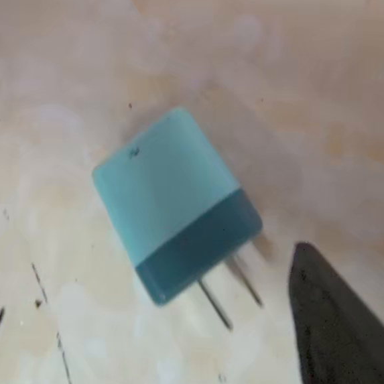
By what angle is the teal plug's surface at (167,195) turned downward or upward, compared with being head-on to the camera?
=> upward by 4 deg
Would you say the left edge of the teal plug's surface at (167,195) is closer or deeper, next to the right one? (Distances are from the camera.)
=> deeper
